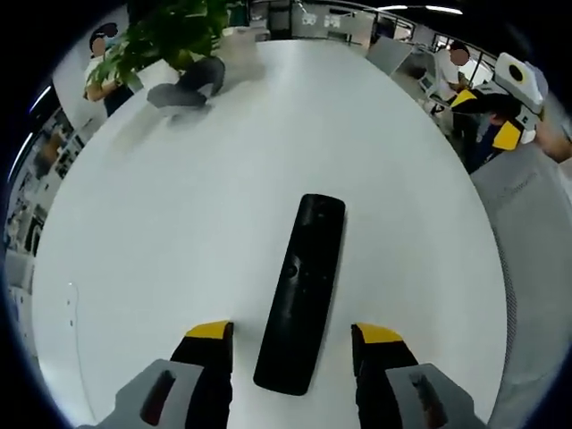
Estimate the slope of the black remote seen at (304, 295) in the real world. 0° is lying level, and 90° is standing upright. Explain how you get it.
Ends: upper (321, 195); lower (282, 393)
Axis, lower to upper (right, down, forward): (0.21, -0.86, 0.47)
Up: (-0.04, -0.50, -0.87)
Result: 1 degree
